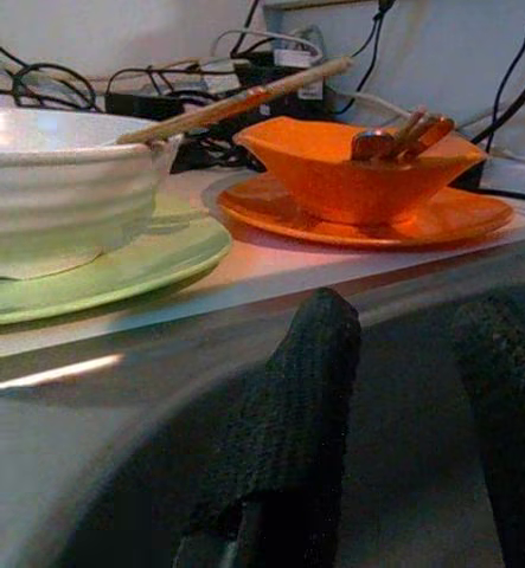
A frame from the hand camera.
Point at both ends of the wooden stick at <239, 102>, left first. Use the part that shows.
<118, 146> and <352, 61>
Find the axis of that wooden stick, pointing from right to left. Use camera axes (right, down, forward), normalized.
(-0.91, 0.34, 0.22)
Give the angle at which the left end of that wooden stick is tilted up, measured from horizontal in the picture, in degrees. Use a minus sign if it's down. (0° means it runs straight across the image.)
-20
